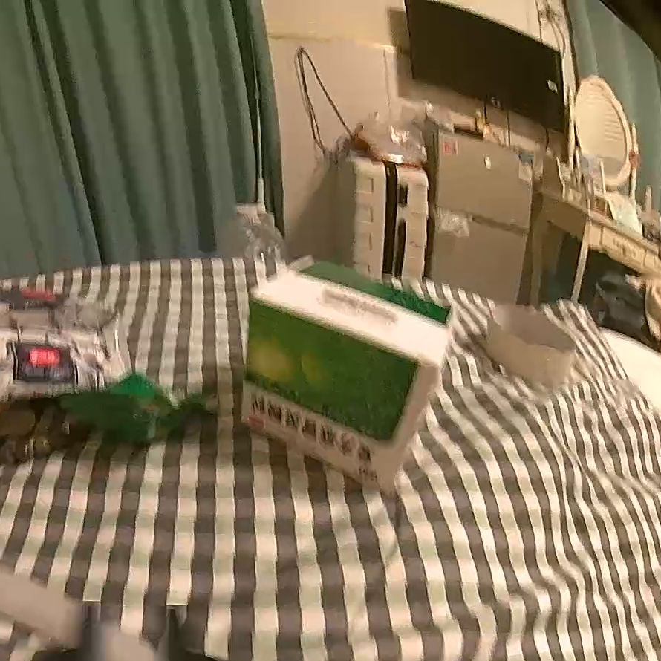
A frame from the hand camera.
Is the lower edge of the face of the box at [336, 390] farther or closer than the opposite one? Farther
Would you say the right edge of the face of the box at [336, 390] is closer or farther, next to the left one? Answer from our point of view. Closer
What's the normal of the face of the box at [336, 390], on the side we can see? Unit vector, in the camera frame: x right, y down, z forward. (-0.36, 0.34, -0.87)
